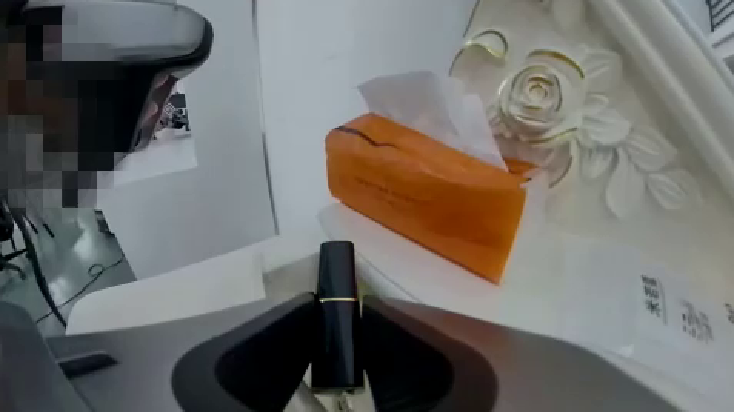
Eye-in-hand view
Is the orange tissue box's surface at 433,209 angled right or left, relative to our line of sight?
Left

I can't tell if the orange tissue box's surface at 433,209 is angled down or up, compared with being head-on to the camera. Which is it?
Down

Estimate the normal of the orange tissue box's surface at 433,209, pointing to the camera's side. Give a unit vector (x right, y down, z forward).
x=-0.72, y=0.36, z=-0.60

